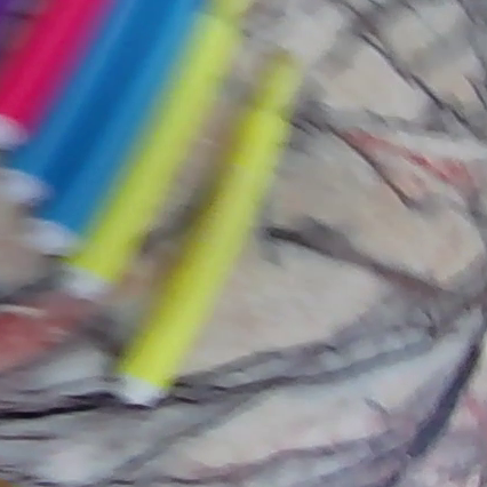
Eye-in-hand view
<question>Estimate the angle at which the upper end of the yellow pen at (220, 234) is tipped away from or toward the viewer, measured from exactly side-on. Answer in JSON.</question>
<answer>{"direction": "away", "degrees": 19}</answer>
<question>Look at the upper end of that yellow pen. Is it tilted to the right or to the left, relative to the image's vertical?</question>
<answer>Right.</answer>
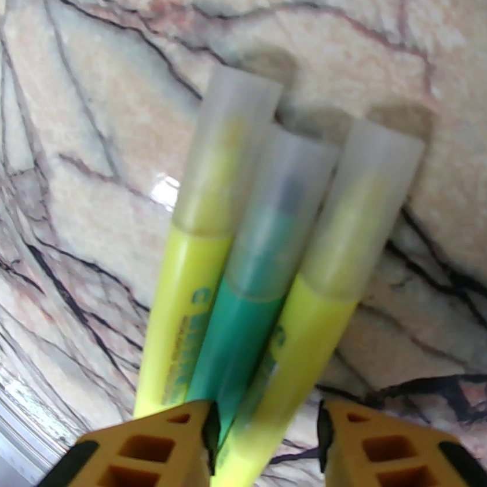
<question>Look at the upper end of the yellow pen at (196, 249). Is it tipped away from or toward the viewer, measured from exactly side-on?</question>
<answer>Toward.</answer>
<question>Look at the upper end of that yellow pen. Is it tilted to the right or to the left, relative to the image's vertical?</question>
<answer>Right.</answer>
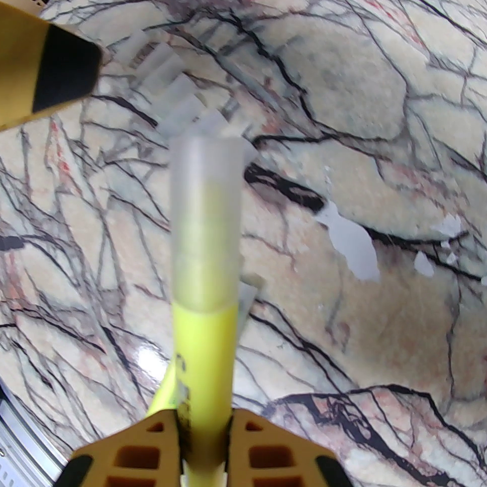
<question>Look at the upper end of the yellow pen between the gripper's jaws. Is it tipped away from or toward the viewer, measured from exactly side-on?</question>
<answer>Toward.</answer>
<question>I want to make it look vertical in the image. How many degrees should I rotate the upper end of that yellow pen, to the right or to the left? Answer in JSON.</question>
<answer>{"turn": "none", "degrees": 0}</answer>
